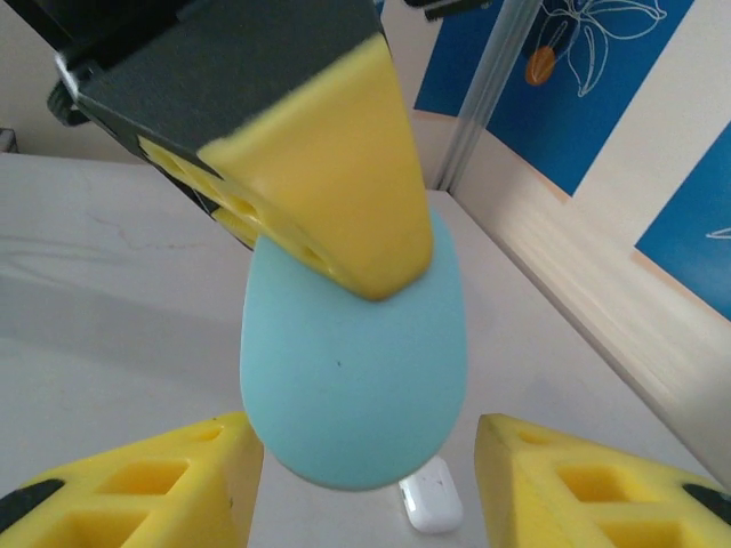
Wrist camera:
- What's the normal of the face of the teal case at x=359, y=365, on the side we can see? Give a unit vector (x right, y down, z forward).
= [0.05, -0.21, -0.98]
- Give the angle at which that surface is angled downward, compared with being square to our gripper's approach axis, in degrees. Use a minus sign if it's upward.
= -39
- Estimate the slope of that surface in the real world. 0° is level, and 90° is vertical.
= 43 degrees.
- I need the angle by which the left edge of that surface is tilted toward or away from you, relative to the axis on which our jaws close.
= Toward by 3 degrees.
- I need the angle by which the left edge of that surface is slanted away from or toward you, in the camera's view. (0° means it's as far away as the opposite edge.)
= Toward by 2 degrees.
